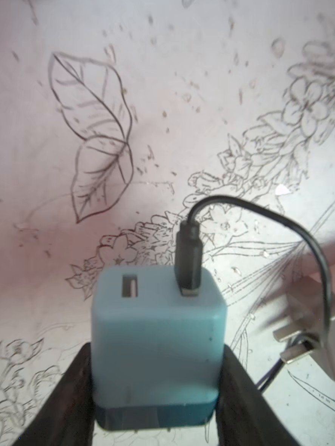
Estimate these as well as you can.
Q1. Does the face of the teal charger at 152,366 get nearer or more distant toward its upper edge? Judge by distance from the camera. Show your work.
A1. Normal (right, down, forward): (0.10, 0.31, -0.95)
Result: Nearer

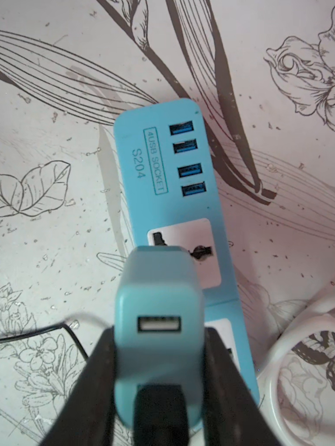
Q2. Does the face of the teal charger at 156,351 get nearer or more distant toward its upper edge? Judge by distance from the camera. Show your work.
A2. Normal (right, down, forward): (0.03, 0.08, -1.00)
Result: Nearer

